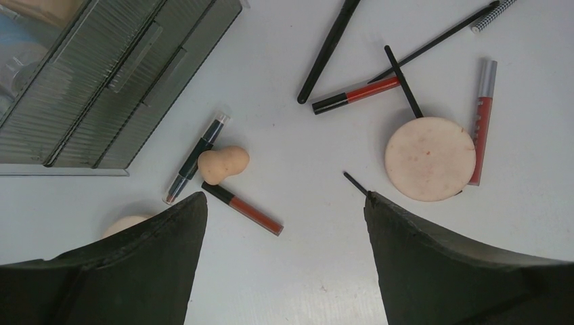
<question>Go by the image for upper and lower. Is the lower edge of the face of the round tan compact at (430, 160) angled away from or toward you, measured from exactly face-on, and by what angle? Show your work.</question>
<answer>Normal (right, down, forward): [-0.22, 0.11, -0.97]
Result: away by 6 deg</answer>
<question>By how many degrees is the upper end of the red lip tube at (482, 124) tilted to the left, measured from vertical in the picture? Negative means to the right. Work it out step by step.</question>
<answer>Ends: upper (489, 60); lower (476, 185)
Result: -6</answer>
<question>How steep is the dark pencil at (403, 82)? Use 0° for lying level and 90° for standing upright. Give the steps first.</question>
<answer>Ends: upper (385, 45); lower (420, 118)
Axis, lower to upper (right, down, forward): [-0.42, -0.91, 0.02]
Up: [-0.11, -0.05, -0.99]
Result: 4 deg</answer>
